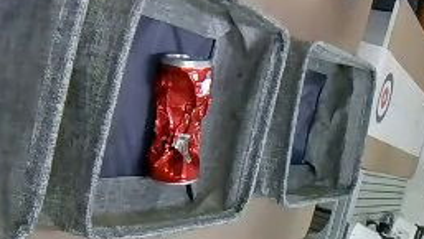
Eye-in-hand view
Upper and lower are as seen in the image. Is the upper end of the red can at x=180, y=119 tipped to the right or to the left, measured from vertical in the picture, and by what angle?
7° right
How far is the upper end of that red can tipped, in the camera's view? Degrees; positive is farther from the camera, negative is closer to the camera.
-17
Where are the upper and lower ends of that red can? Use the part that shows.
x=188, y=55 and x=173, y=183
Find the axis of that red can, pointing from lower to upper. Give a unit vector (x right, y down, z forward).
x=0.12, y=-0.95, z=-0.28
